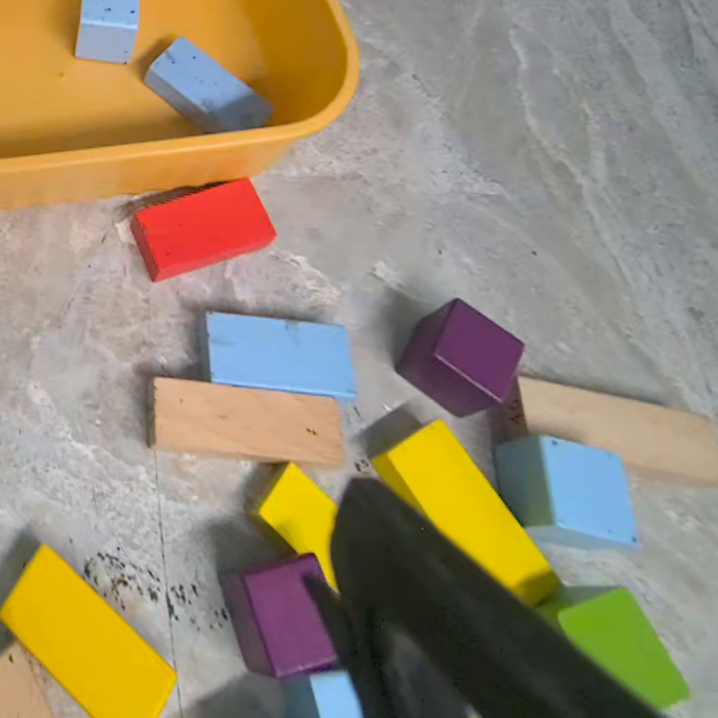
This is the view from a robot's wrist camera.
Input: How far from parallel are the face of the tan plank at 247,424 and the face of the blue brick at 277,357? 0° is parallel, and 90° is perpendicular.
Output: 1 deg.
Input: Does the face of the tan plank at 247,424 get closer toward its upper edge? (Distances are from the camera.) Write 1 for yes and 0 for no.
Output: 0
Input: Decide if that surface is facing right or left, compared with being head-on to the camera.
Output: Right.
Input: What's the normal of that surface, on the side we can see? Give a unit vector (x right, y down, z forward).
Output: (0.42, -0.25, -0.87)
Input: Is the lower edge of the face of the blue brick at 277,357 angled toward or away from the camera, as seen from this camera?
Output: Toward the camera.
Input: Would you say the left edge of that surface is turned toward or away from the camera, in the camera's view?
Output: Toward the camera.
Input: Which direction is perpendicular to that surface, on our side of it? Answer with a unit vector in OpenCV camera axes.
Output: (0.42, -0.27, -0.87)
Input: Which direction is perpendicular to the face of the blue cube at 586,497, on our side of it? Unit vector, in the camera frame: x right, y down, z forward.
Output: (0.43, -0.28, -0.86)
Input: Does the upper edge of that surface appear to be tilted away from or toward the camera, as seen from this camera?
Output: Away from the camera.
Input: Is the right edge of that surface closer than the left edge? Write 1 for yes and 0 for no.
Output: 0
